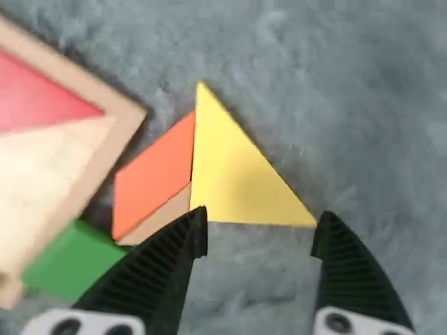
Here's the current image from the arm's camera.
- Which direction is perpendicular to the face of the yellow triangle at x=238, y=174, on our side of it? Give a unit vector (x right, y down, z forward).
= x=0.12, y=0.24, z=-0.96
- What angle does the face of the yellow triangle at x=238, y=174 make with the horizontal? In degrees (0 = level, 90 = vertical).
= 0°.
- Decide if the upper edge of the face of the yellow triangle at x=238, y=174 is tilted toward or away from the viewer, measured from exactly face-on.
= Toward.
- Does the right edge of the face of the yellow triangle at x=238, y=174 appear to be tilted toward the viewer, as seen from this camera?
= No.
